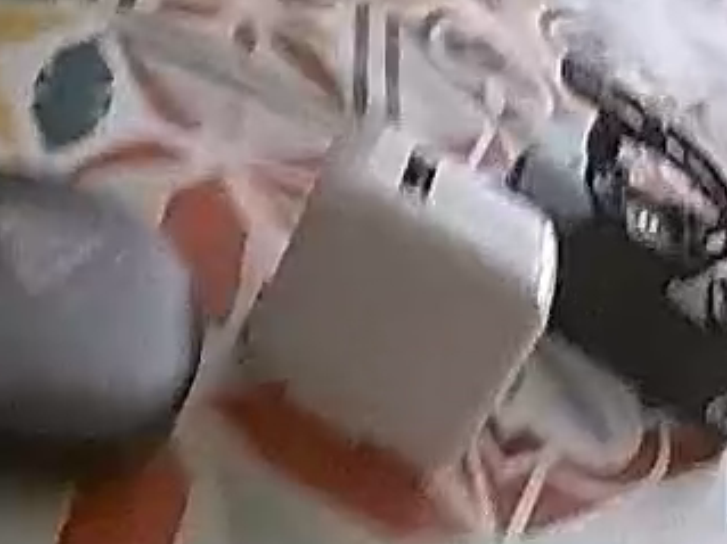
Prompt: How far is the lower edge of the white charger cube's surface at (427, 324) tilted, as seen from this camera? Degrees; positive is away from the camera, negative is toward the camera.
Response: 31

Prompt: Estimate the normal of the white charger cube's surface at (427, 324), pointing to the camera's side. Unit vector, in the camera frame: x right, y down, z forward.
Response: (-0.17, 0.49, -0.85)

